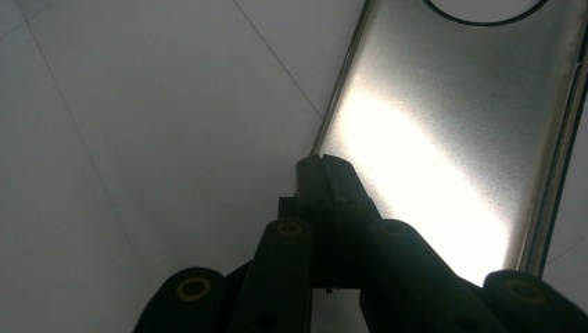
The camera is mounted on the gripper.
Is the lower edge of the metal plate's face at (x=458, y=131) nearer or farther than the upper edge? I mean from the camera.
nearer
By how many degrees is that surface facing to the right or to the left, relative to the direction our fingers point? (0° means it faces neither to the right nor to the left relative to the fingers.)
10° to the left
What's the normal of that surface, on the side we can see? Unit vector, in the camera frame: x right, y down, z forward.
[-0.14, -0.20, -0.97]
